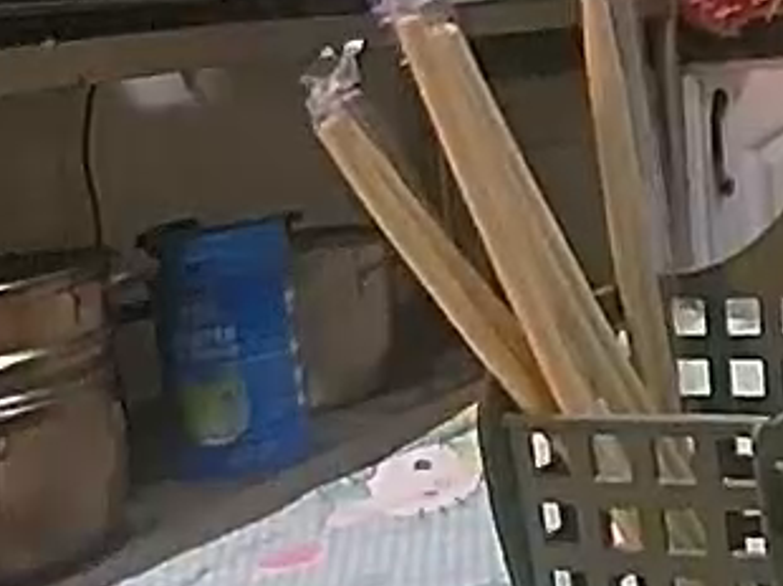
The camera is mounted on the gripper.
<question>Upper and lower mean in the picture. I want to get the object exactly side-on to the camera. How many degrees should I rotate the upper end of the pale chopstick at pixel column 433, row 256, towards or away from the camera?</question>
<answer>turn it 11 deg away from the camera</answer>
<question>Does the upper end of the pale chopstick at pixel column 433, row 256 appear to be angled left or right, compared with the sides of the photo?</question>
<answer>left</answer>
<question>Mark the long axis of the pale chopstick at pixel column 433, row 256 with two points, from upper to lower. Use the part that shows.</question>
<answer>column 322, row 100 and column 550, row 410</answer>
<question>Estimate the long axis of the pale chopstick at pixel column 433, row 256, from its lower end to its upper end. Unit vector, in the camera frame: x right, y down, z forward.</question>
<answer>[-0.62, -0.76, -0.19]</answer>
